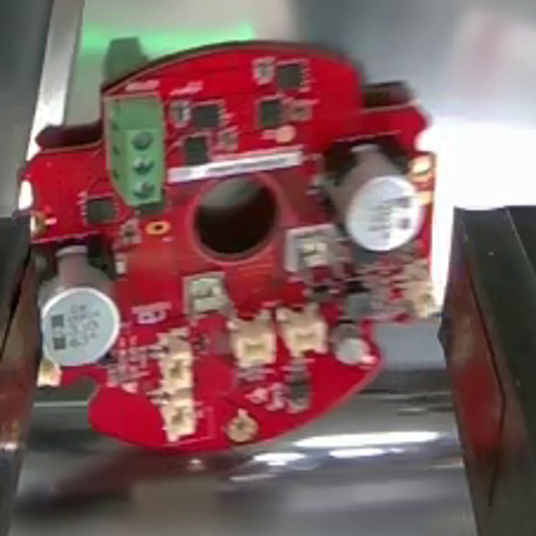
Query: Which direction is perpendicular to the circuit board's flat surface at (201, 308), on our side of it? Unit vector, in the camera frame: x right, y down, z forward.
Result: (0.23, 0.50, -0.83)
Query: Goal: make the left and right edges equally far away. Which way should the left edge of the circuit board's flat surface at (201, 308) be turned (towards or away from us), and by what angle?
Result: turn it 12 degrees away from us
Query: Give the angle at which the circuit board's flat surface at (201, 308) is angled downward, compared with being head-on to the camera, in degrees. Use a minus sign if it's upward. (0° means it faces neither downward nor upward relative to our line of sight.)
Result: 33
